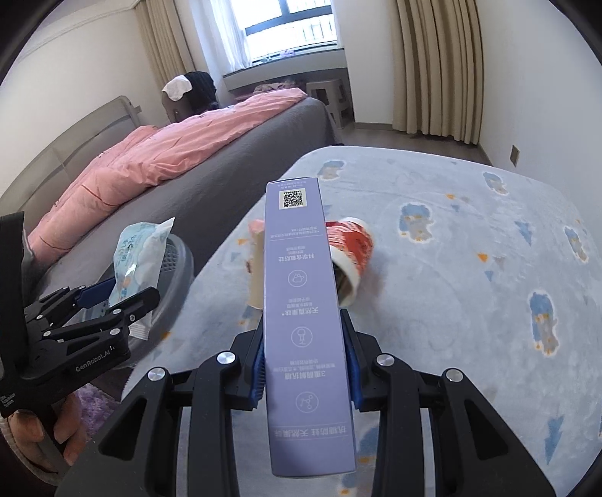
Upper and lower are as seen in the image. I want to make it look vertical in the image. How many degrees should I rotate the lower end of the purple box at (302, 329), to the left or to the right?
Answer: turn it 6 degrees left
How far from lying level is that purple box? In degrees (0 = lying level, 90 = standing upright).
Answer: 12 degrees
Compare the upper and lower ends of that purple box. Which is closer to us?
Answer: lower
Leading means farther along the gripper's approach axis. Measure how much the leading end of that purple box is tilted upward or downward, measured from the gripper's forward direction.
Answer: 44 degrees up
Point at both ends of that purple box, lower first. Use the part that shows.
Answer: (318, 476) and (289, 179)
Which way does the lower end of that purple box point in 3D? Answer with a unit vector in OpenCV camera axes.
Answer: (0.09, 0.83, -0.55)
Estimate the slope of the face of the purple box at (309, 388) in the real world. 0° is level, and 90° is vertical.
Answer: 10 degrees
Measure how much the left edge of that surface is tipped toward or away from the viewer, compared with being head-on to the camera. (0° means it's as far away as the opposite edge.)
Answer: 4 degrees away
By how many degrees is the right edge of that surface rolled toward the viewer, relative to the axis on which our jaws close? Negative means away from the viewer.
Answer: 5
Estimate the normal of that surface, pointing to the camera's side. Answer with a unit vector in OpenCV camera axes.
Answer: (-0.11, -0.59, -0.80)
